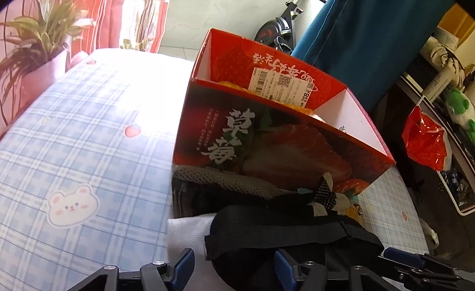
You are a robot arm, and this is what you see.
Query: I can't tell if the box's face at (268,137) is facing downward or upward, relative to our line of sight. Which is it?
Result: Downward.
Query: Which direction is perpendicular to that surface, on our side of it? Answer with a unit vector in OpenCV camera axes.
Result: [0.01, 0.67, -0.74]
